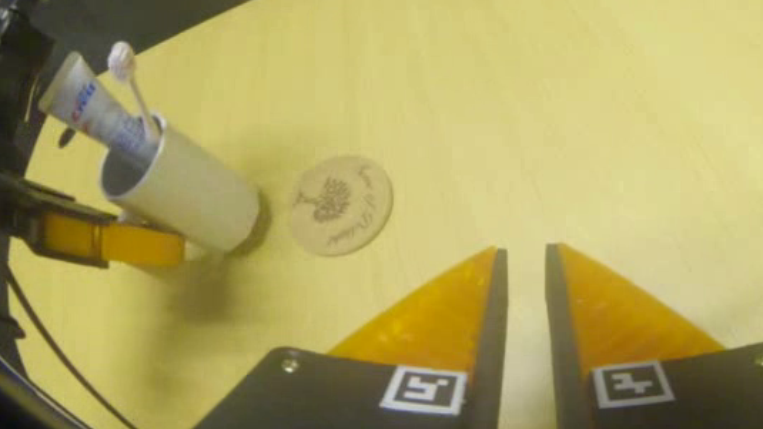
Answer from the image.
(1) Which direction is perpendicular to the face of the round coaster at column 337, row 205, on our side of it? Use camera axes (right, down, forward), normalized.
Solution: [-0.42, -0.40, -0.82]
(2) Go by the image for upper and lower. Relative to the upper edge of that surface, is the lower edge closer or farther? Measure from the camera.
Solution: Closer.
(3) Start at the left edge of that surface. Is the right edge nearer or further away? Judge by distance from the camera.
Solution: Nearer.
